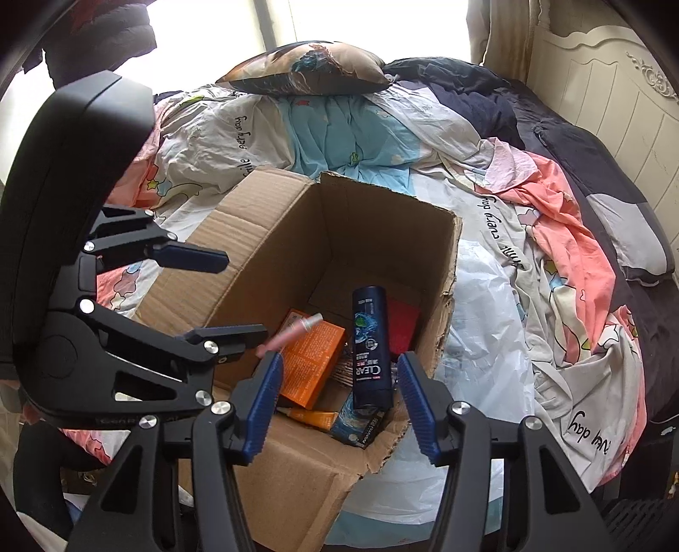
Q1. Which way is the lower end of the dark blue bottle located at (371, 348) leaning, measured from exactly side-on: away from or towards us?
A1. towards

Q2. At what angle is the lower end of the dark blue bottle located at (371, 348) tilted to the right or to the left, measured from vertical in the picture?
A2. 2 degrees right

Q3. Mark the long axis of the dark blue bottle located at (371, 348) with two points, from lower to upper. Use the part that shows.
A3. (373, 411) and (369, 286)

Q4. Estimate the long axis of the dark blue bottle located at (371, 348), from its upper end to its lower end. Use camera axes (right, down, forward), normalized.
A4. x=0.00, y=0.88, z=-0.48

